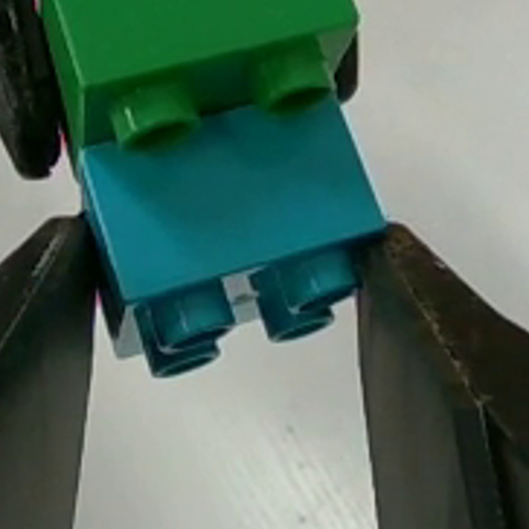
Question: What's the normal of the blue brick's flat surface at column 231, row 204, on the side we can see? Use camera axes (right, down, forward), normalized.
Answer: (0.11, -0.29, -0.95)

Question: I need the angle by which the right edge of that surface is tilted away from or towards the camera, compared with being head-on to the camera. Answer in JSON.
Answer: {"direction": "away", "degrees": 5}

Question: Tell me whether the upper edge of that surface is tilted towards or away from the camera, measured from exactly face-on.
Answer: Away

